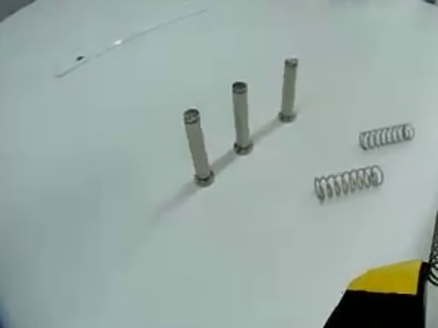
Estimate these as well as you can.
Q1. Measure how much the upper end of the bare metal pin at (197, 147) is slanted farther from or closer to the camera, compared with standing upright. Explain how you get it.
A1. Ends: upper (190, 109); lower (207, 186)
Axis, lower to upper (right, down, forward): x=-0.14, y=-0.69, z=-0.71
Up: x=-0.15, y=-0.70, z=-0.70
Result: closer to the camera by 1°

